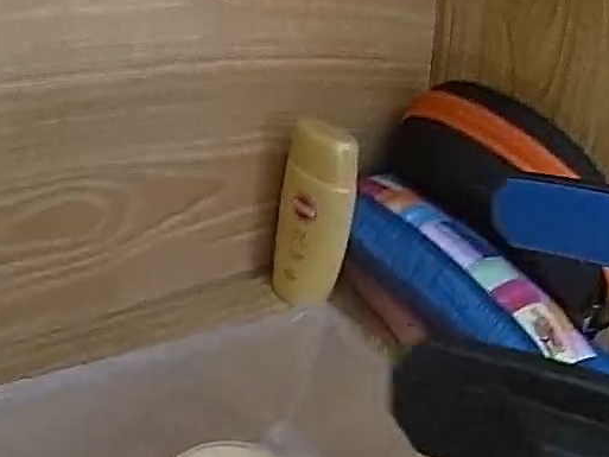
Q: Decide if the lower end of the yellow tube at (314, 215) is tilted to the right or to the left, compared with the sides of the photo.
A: Left.
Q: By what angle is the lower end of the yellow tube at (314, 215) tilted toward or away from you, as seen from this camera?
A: Away by 23°.
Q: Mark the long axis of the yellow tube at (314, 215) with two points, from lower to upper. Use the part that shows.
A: (296, 308) and (327, 122)
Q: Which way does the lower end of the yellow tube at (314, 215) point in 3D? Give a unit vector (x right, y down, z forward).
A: (-0.20, 0.89, 0.41)
